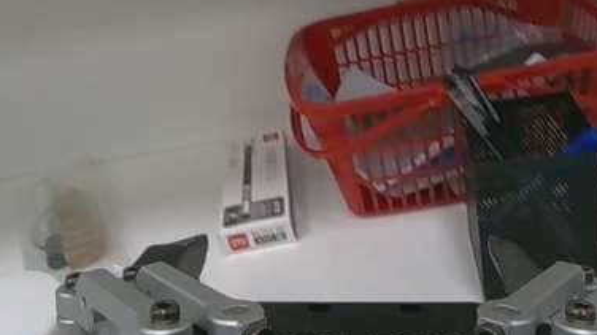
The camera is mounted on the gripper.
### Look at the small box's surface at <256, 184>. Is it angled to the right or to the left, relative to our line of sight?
left

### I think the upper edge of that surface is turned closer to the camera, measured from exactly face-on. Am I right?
no

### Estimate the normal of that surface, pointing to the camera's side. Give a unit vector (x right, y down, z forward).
x=-0.22, y=-0.82, z=-0.53

